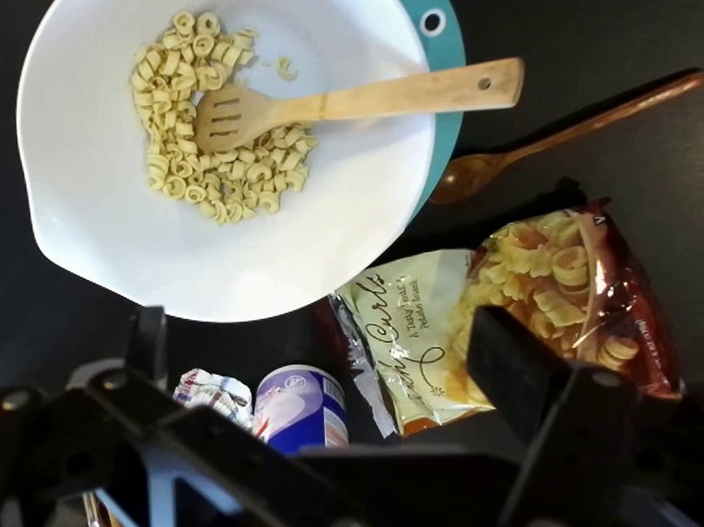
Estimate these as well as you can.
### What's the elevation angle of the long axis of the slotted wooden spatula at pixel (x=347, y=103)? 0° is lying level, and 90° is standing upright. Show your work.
Ends: left (x=193, y=122); right (x=523, y=81)
Axis, right to left (right, down, forward): [-0.76, -0.13, 0.64]
Up: [0.06, 0.48, -0.88]
Result: 42 degrees.

